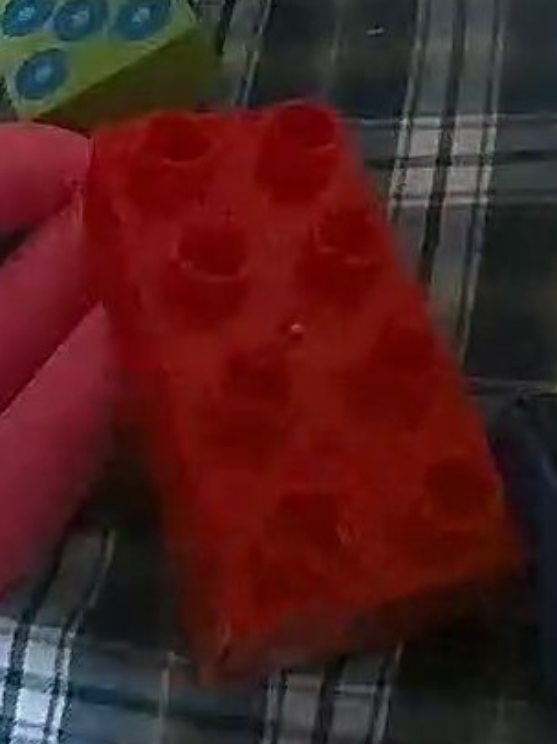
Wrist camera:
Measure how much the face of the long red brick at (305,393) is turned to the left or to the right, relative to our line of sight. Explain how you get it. Normal (right, down, forward): x=0.00, y=-0.45, z=-0.89
Result: 1° right.
